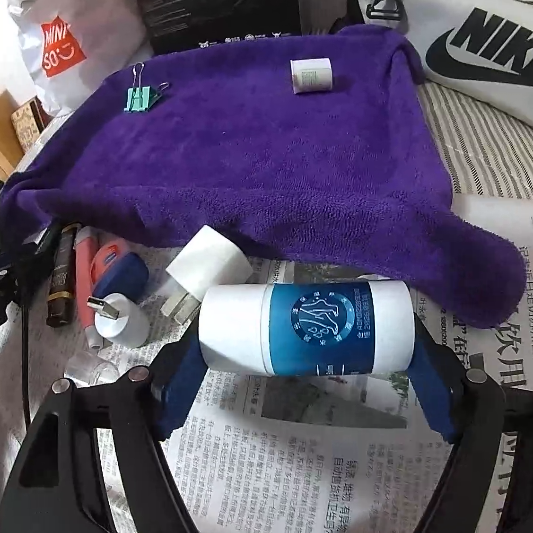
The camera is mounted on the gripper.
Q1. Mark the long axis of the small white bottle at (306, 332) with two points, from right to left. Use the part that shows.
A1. (414, 326) and (199, 329)

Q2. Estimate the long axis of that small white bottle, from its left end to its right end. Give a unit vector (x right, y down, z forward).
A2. (0.98, -0.02, -0.20)

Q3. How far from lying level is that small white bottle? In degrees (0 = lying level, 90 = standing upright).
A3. 2°

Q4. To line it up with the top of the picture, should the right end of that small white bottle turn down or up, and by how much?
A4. turn it down by 1°

